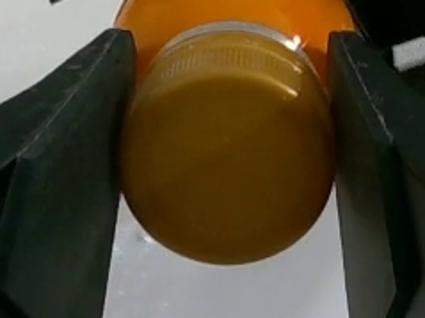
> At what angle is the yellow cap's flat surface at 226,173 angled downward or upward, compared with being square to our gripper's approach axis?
44 deg up
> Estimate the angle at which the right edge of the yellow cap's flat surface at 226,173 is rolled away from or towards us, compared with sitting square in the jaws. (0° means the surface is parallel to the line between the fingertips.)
2 deg towards
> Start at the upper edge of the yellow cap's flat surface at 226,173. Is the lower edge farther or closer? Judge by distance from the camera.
Farther
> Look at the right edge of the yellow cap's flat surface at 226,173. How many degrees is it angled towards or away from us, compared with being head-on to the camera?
5 deg towards
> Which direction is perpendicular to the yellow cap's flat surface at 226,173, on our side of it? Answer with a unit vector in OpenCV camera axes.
(-0.09, 0.38, -0.92)
